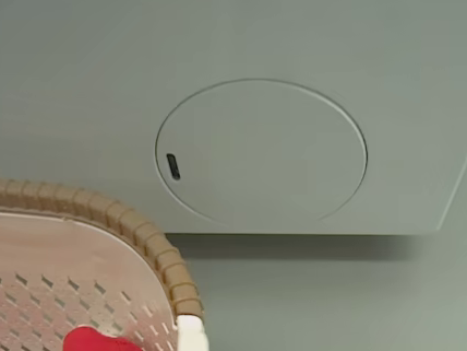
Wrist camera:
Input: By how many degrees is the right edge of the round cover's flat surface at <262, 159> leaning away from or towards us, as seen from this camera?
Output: towards us by 2°
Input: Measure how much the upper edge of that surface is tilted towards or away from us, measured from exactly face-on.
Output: towards us by 45°
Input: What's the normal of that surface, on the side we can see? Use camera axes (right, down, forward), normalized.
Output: [-0.05, 0.72, -0.69]
